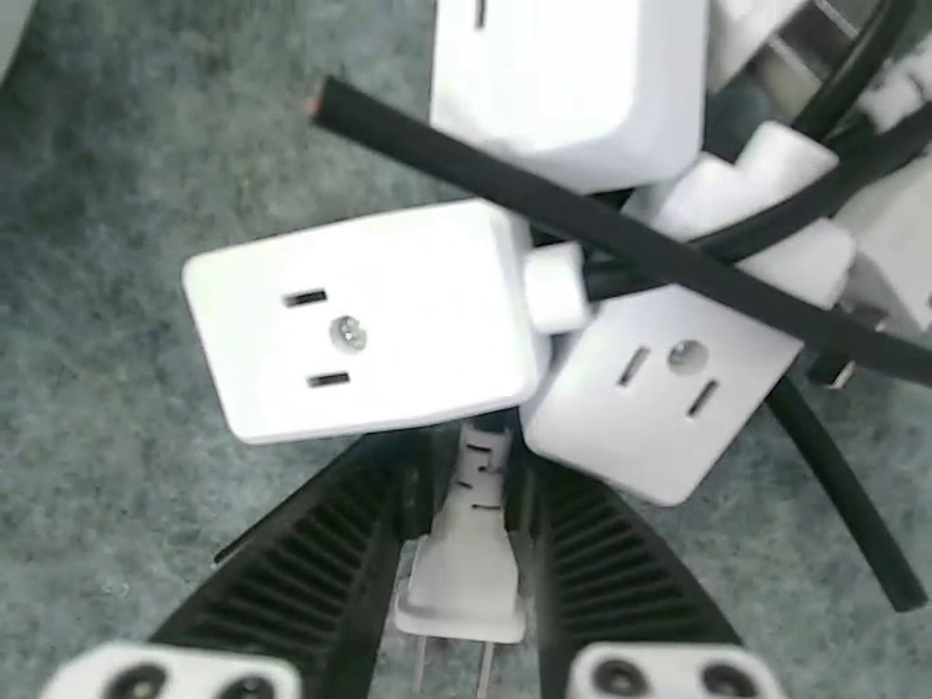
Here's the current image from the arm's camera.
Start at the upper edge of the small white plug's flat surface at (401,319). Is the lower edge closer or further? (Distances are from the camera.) Further.
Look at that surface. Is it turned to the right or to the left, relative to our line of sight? Left.
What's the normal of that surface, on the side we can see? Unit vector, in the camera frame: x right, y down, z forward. (-0.21, 0.22, -0.95)
